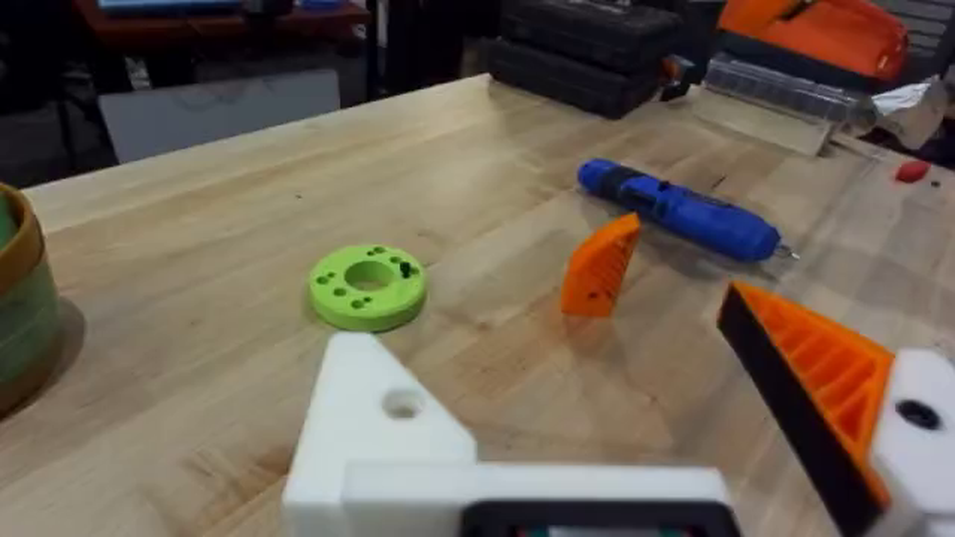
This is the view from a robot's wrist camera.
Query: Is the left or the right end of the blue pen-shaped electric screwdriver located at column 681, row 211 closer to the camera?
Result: Right
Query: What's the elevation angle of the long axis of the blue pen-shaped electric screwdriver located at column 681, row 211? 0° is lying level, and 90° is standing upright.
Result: 1°
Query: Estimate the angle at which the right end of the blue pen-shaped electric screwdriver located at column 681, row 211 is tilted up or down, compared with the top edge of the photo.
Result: Down by 23°
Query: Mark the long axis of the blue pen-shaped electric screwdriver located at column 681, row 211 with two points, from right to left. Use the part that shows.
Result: column 794, row 259 and column 580, row 168
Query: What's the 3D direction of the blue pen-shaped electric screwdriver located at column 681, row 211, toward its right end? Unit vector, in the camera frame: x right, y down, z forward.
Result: x=0.75, y=0.45, z=-0.48
